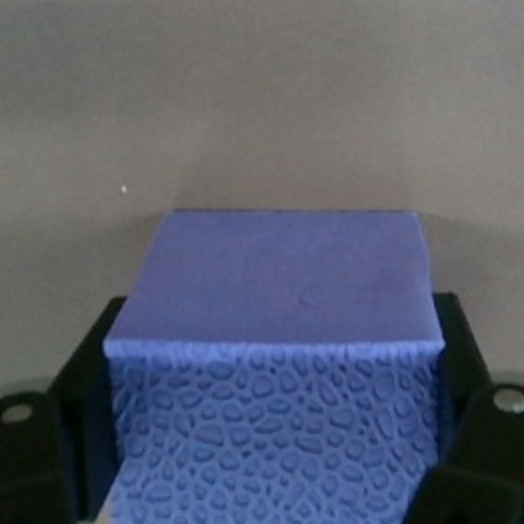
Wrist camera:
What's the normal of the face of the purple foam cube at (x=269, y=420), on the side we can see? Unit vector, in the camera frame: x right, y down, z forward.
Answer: (-0.06, 0.37, -0.93)
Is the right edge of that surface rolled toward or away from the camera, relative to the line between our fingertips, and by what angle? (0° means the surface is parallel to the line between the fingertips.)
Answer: 1° away
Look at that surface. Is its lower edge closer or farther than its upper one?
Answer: farther
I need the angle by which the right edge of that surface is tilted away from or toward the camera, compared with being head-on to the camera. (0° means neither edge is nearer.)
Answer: 3° toward
